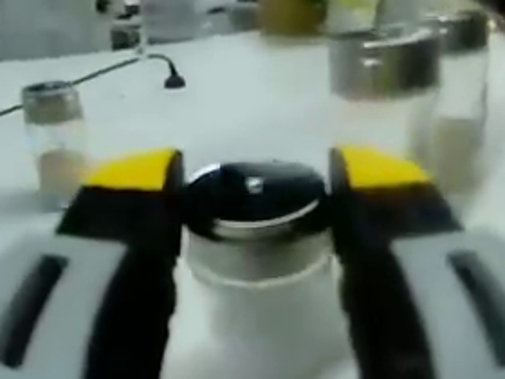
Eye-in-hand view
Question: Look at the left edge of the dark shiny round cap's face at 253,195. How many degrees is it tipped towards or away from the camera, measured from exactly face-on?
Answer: 6° away

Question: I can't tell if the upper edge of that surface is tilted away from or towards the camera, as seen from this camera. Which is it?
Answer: away

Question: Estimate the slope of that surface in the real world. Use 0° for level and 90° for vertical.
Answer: 9°

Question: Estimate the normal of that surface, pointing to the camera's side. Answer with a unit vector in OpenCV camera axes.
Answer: [-0.06, -0.78, -0.62]

